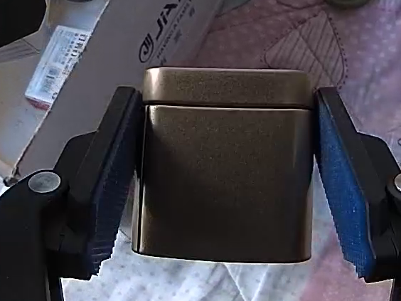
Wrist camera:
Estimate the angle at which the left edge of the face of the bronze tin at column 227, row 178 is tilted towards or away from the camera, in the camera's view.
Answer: 3° away from the camera
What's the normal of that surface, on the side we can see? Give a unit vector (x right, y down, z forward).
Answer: x=-0.11, y=-0.01, z=-0.99
